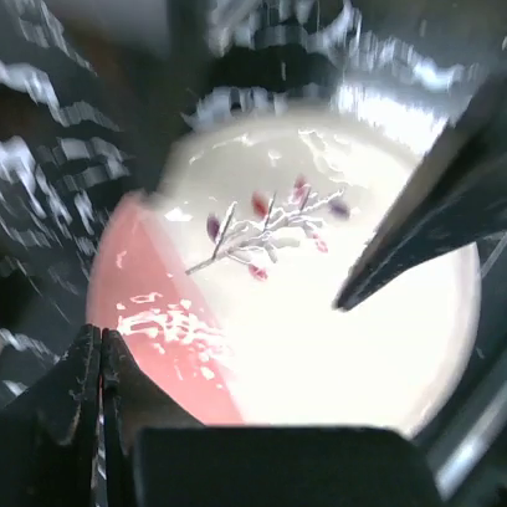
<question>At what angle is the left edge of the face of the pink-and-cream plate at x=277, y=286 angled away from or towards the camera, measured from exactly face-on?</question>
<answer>towards by 2 deg</answer>
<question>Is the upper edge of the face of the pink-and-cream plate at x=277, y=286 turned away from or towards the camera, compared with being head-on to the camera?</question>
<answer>towards</answer>
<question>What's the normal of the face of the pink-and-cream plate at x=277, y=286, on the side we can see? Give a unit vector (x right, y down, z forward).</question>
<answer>(0.00, 0.09, -1.00)</answer>
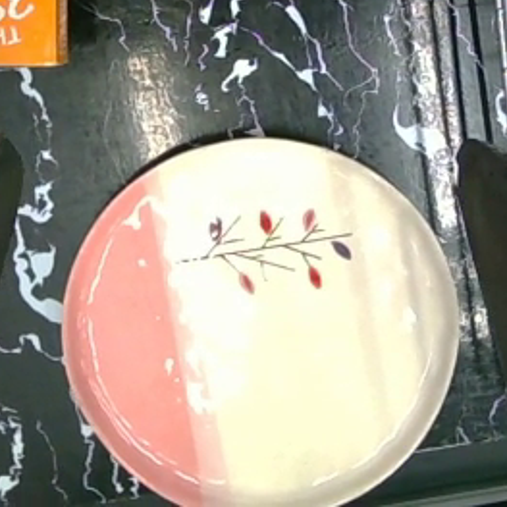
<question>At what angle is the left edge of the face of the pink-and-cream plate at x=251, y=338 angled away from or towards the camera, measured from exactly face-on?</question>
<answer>0 deg</answer>
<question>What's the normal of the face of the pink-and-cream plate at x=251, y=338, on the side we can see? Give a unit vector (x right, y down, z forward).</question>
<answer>(0.01, 0.34, -0.94)</answer>
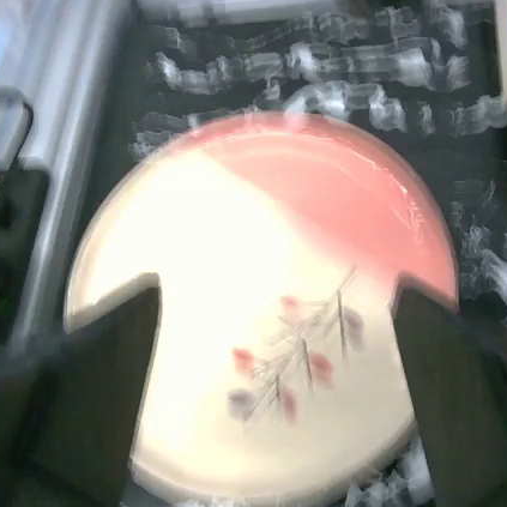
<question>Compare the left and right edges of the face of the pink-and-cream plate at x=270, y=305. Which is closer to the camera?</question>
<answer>right</answer>
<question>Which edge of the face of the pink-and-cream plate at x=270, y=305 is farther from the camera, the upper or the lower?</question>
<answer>upper</answer>
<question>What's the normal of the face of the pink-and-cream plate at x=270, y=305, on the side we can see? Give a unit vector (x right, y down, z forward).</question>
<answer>(-0.17, -0.37, -0.91)</answer>
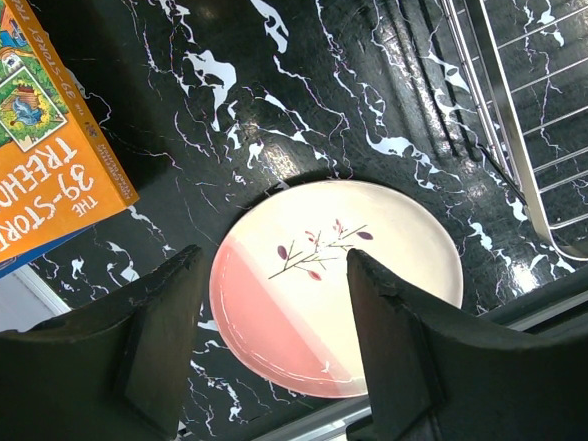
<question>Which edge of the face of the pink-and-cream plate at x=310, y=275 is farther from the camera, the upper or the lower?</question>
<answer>lower</answer>
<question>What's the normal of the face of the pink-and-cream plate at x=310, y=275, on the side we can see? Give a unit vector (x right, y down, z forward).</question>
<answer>(-0.01, 0.39, -0.92)</answer>
